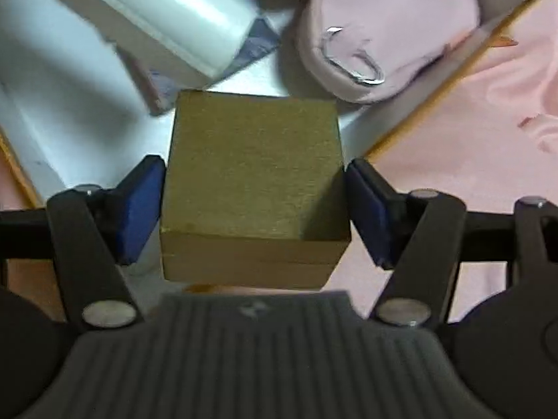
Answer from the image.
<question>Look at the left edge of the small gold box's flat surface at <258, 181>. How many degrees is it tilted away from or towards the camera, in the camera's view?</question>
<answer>towards by 6 degrees</answer>
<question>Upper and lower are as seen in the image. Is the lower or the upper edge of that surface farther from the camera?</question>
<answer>upper</answer>
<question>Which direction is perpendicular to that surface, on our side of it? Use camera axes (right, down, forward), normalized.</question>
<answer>(0.13, -0.40, -0.91)</answer>
